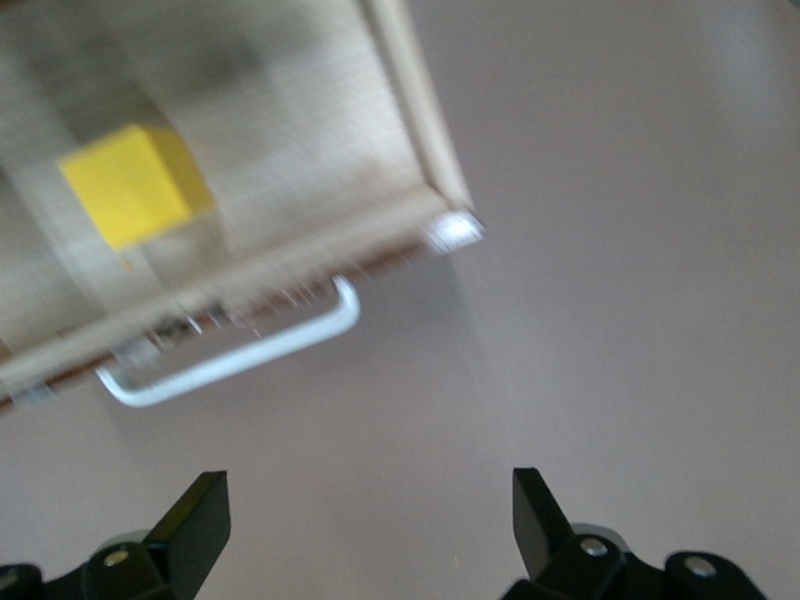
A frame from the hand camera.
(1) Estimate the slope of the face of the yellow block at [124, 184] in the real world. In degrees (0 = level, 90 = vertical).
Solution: 2 degrees
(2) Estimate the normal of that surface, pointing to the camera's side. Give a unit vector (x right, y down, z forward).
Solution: (0.05, 0.24, -0.97)
